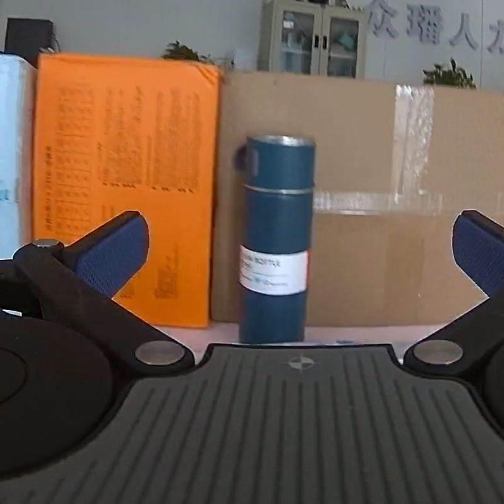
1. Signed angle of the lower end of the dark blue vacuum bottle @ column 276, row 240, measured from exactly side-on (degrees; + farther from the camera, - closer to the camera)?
19
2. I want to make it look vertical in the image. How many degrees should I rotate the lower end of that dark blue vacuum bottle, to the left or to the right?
Turn it to the right by 1°.
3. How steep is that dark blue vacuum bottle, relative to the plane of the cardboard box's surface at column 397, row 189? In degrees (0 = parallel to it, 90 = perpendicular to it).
2°.
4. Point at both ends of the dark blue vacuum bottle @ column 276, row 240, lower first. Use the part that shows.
column 275, row 345 and column 278, row 135
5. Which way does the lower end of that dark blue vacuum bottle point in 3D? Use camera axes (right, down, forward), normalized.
[-0.01, 0.95, 0.33]
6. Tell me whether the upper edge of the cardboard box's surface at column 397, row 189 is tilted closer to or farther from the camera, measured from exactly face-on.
Closer to the camera.
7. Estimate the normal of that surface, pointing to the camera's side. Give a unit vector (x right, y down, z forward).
[-0.01, 0.29, -0.96]
